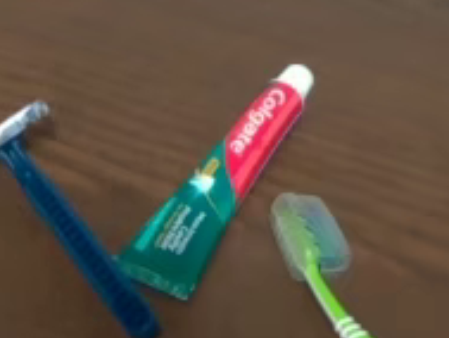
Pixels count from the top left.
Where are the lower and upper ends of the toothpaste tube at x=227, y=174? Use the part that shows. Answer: x=143, y=286 and x=306, y=68
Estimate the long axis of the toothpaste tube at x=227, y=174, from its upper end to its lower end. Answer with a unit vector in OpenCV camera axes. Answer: (-0.48, 0.64, -0.60)
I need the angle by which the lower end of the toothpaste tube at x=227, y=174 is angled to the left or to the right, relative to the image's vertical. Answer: 37° to the left
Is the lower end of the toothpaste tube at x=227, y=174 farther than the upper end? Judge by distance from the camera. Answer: no
